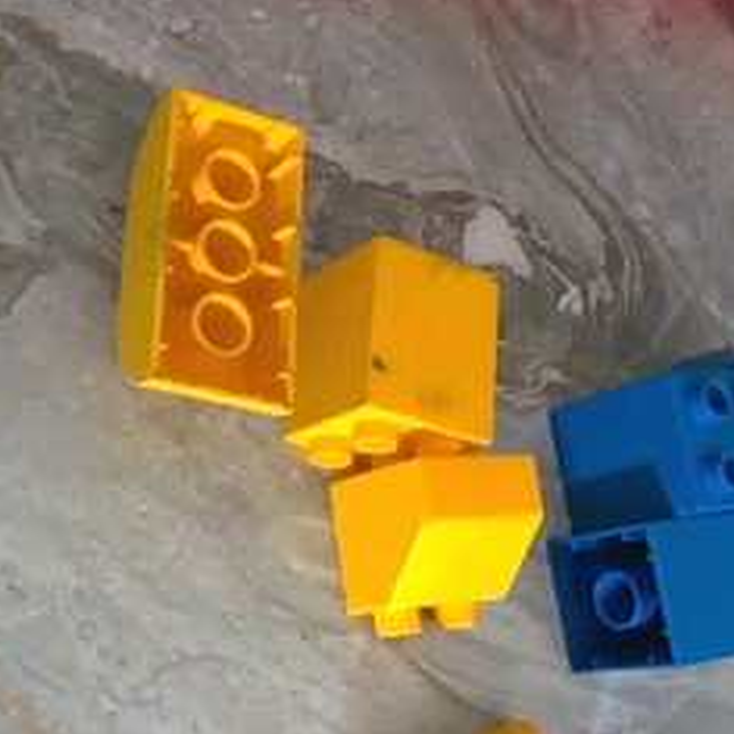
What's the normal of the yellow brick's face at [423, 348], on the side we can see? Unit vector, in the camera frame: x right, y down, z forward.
[0.55, -0.26, -0.79]
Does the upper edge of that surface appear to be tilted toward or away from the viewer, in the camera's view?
Away.
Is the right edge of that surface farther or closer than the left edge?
Farther.
